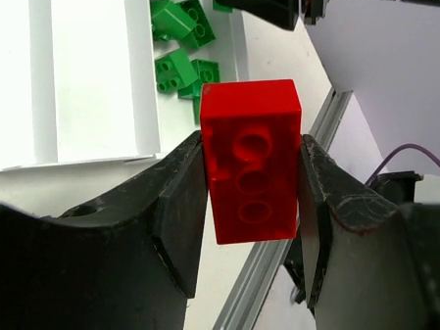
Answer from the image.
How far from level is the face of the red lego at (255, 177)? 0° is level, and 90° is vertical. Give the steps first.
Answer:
Normal (right, down, forward): [-0.01, 0.67, -0.74]
Up: [0.75, -0.09, -0.66]
Result: 65°
